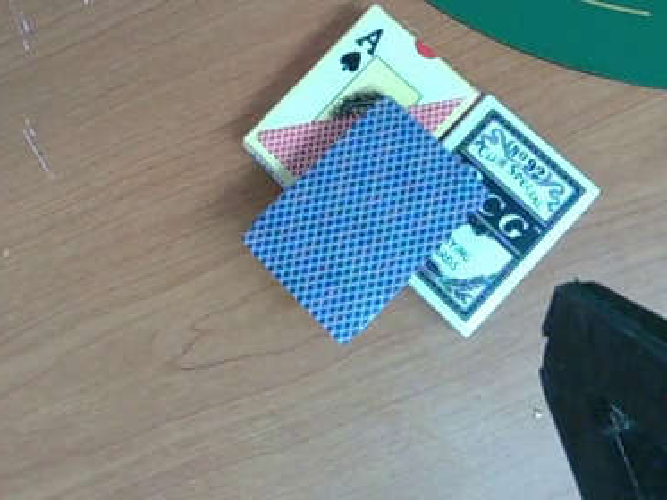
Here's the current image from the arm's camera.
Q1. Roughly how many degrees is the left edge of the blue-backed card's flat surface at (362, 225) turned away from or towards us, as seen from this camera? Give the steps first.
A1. Normal (right, down, forward): x=0.07, y=0.03, z=-1.00
Result: towards us by 7°

